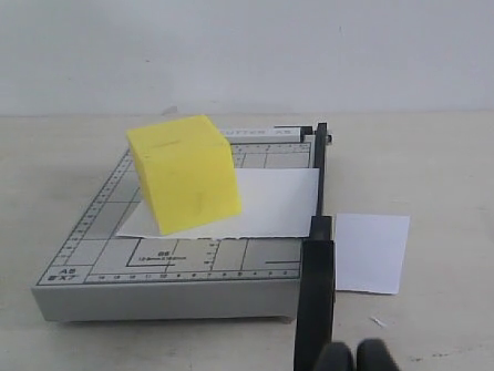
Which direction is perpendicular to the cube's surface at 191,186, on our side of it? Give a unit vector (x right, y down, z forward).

[0.37, 0.37, -0.85]

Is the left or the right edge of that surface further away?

Right.

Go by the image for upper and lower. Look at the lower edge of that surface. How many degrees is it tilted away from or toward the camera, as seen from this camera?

Away by 23°.

